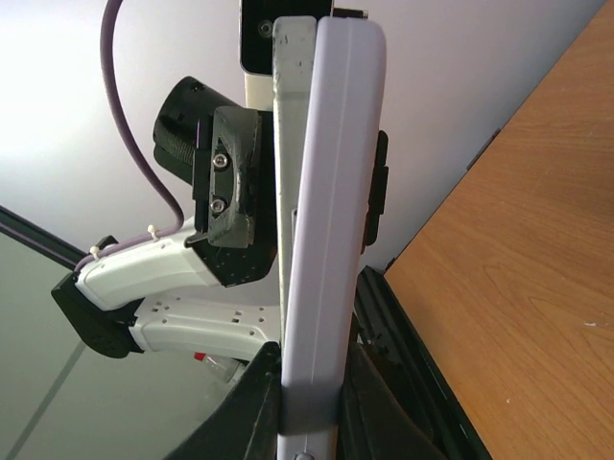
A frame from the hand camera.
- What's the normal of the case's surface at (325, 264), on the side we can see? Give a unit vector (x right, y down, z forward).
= x=0.06, y=0.16, z=-0.98
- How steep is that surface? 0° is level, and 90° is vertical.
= 86°
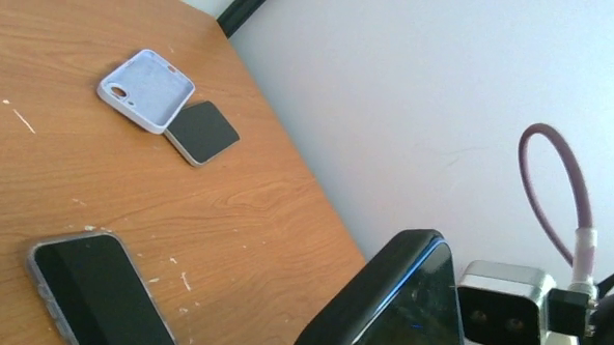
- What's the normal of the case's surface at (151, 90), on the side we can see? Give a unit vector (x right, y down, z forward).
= x=0.67, y=-0.60, z=-0.45
